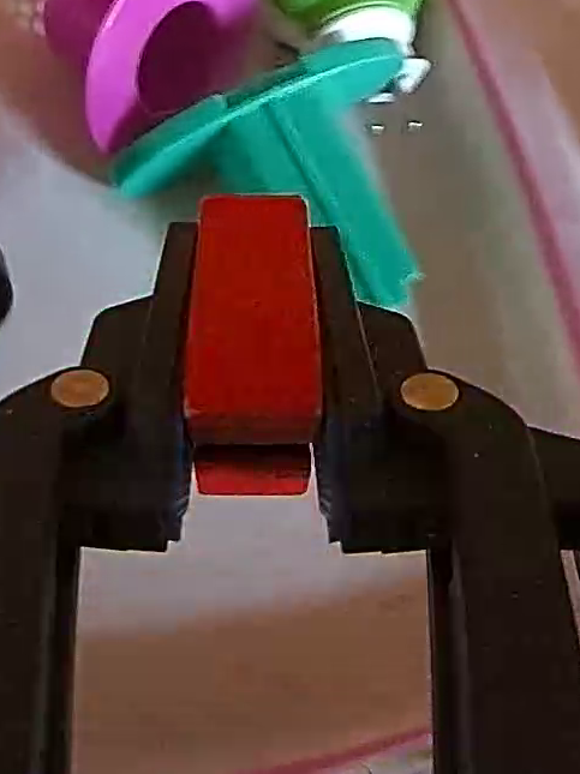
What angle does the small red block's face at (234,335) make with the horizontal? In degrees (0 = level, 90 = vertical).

29°

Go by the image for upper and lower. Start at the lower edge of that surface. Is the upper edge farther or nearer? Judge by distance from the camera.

farther

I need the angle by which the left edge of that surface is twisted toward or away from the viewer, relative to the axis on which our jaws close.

0°

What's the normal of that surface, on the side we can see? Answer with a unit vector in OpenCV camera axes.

(0.04, -0.62, -0.78)

